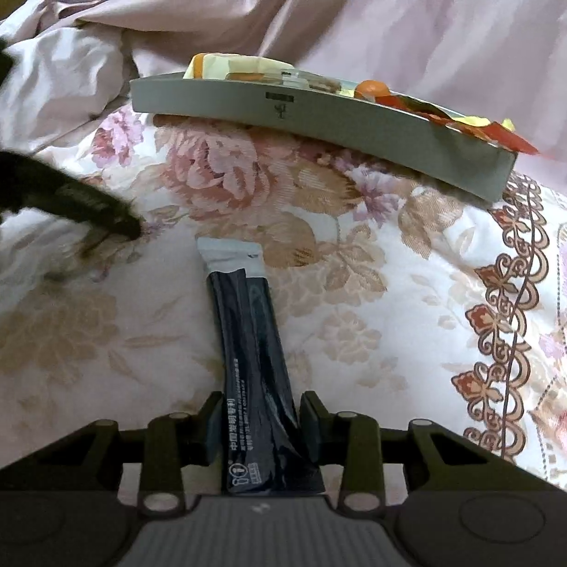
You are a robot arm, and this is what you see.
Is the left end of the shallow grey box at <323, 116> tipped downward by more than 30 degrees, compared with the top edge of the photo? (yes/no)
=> no
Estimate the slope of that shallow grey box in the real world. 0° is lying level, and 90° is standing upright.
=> 0 degrees
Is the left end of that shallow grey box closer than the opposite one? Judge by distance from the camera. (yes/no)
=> no
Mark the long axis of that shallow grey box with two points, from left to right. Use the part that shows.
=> <129, 94> and <507, 183>
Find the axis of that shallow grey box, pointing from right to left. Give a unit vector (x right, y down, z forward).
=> x=-0.86, y=-0.39, z=0.33
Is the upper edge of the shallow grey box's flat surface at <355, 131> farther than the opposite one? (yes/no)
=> no
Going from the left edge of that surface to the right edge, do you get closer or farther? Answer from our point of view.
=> closer
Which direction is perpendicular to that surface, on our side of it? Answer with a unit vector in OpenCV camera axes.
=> x=-0.51, y=0.61, z=-0.60
